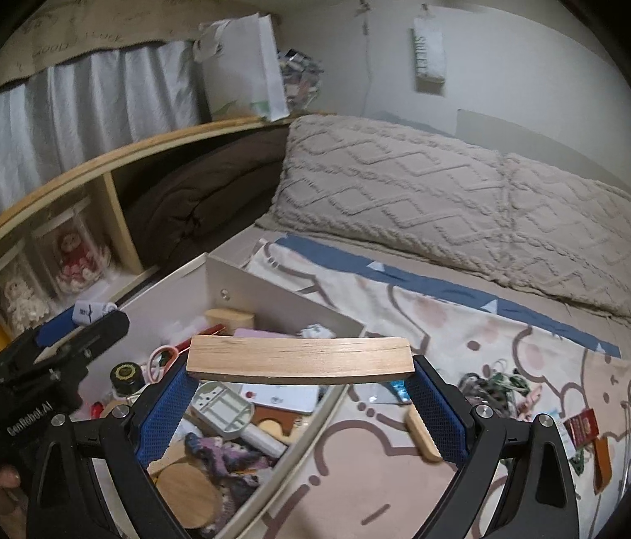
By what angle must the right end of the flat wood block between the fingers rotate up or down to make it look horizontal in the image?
turn it 1° up

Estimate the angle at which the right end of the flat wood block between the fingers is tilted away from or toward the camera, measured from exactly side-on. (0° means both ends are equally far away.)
1° away from the camera

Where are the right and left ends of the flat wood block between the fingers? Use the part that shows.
(414,358) and (186,355)

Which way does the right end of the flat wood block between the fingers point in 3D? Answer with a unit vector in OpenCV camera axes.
(1.00, 0.02, 0.07)

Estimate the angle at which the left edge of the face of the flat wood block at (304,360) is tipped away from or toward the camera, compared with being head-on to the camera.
2° toward the camera

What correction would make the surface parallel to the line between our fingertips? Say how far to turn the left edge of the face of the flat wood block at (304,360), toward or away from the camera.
turn it 1° away from the camera

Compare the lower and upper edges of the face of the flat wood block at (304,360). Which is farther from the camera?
the upper edge

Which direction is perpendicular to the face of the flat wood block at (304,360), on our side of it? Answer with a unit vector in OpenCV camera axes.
(0.06, -0.66, -0.74)

